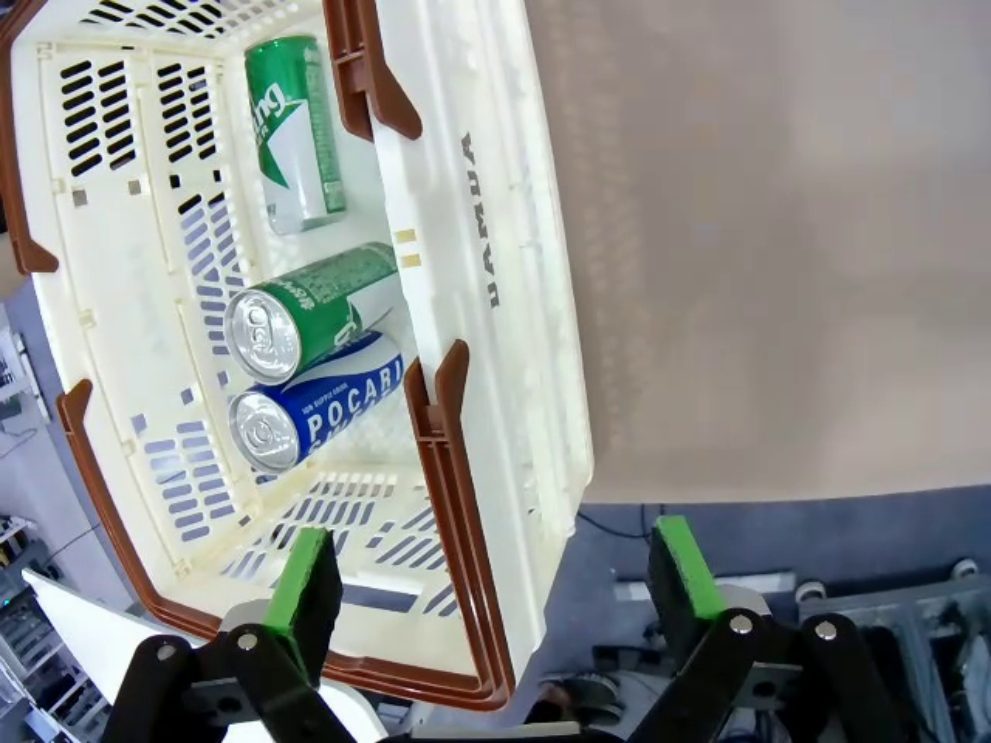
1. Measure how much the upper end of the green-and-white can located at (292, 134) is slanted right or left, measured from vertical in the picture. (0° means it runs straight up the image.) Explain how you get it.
Ends: upper (281, 38); lower (307, 230)
Result: left by 8 degrees
